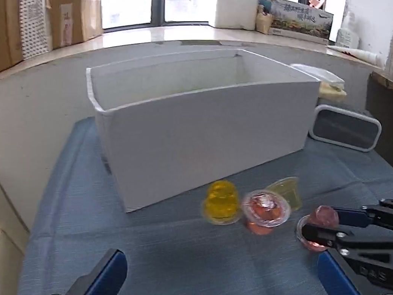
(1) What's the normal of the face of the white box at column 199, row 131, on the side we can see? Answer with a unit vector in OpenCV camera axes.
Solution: (0.46, 0.49, -0.74)
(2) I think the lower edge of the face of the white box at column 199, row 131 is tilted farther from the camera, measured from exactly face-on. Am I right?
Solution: yes
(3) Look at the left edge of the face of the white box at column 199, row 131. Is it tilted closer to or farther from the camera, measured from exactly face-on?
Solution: closer
